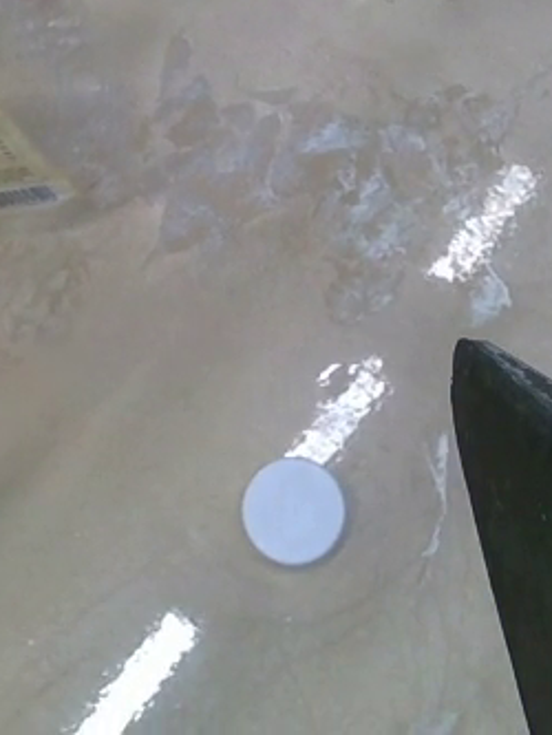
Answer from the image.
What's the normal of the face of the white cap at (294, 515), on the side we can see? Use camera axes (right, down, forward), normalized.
(-0.14, -0.25, -0.96)
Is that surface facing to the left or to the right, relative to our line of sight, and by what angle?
7° to the left
